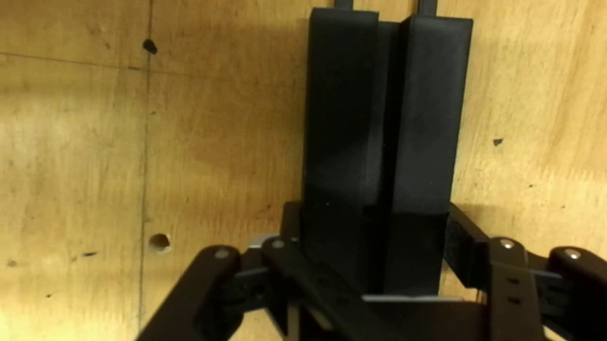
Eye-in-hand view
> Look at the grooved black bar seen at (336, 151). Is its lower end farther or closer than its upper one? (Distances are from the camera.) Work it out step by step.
Ends: lower (331, 288); upper (342, 8)
Axis, upper to lower (right, down, forward): (-0.02, 0.98, 0.20)
Result: farther
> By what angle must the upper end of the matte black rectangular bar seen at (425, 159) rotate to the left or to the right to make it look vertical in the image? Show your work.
Ends: upper (443, 13); lower (409, 297)
Result: turn it 7° to the left
